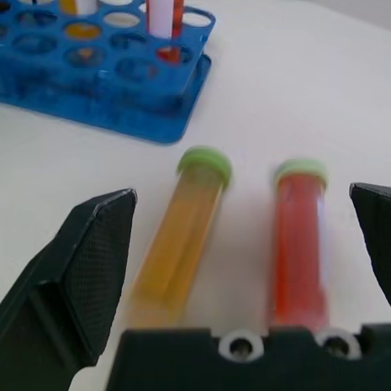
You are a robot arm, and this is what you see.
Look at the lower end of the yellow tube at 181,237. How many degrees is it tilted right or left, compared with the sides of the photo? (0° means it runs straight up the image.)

Left by 20 degrees

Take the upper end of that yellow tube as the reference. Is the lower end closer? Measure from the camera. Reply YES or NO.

YES

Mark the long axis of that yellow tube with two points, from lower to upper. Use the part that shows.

147,333 and 213,149

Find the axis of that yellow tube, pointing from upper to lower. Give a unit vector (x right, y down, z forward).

x=-0.28, y=0.78, z=-0.56

